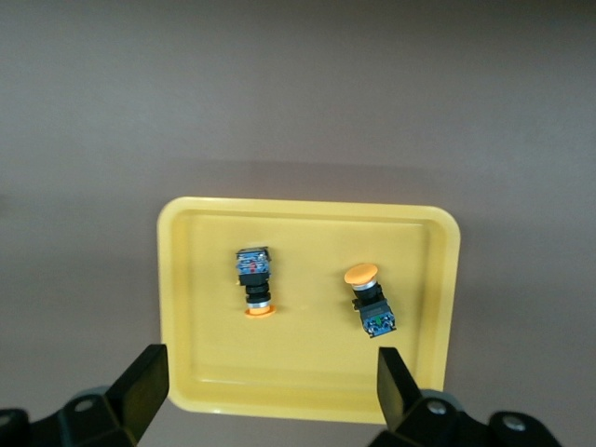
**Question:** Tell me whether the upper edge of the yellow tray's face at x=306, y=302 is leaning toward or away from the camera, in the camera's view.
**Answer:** toward the camera

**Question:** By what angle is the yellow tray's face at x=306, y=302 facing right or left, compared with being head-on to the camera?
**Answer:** left by 2 degrees

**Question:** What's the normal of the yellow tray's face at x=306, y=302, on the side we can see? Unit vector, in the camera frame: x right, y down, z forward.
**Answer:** (-0.06, 0.16, -0.99)

